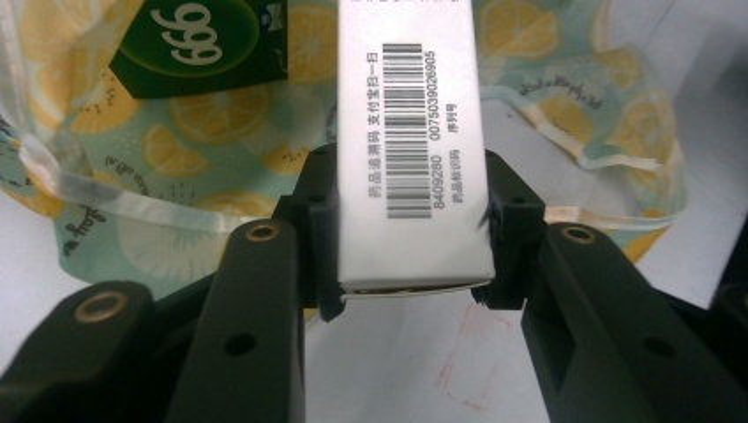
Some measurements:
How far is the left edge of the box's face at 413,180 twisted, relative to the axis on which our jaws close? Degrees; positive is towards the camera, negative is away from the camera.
-2
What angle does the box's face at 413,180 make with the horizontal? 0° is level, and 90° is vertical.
13°
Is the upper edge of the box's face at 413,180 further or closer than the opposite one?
Further
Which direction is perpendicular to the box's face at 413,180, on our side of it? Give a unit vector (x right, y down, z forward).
[-0.03, -0.30, -0.95]
